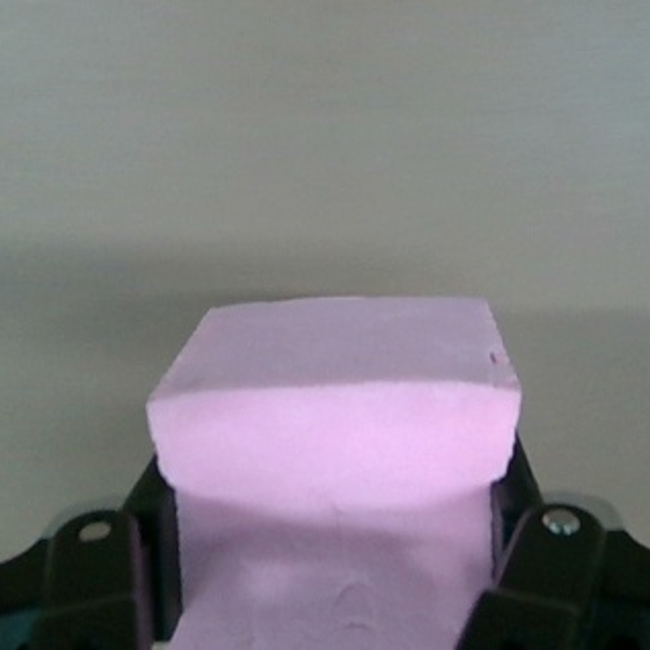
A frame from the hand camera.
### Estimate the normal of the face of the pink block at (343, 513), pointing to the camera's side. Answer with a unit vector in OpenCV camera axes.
x=-0.11, y=0.25, z=-0.96

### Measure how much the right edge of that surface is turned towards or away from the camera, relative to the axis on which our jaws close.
2 degrees towards the camera.

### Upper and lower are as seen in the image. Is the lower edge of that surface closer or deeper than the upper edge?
Deeper.

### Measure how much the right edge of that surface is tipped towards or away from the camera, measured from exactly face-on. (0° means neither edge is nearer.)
5 degrees towards the camera.

